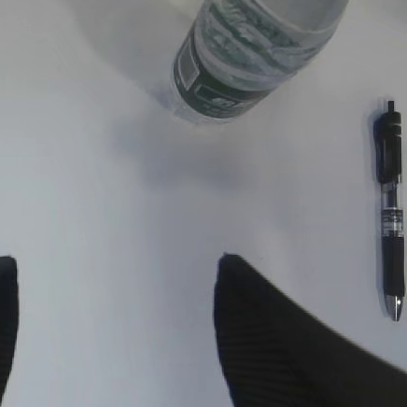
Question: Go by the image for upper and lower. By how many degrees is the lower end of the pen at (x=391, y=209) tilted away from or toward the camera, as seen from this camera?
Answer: 4° toward the camera

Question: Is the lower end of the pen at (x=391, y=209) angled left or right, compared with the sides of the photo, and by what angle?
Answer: 2° right

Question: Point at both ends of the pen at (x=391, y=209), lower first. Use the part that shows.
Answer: (x=395, y=320) and (x=387, y=101)

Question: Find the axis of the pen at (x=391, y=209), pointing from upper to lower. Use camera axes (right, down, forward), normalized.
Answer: x=-0.03, y=1.00, z=-0.07

